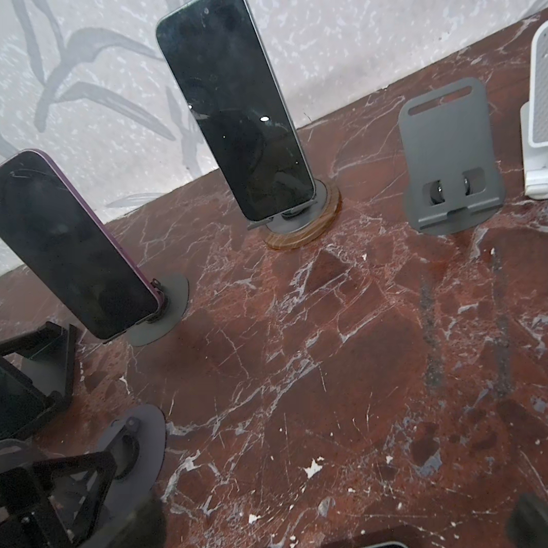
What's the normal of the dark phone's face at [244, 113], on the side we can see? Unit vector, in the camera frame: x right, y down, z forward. (-0.19, 0.49, -0.85)
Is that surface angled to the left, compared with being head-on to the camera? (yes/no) yes
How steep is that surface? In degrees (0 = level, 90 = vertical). 68°
